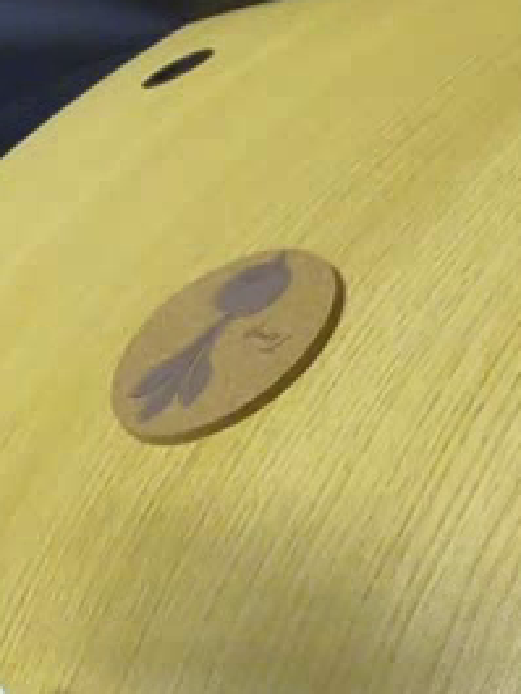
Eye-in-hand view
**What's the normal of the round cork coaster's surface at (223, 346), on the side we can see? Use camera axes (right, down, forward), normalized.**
(-0.48, -0.66, -0.57)

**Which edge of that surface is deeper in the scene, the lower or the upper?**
Upper

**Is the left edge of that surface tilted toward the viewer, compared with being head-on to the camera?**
No

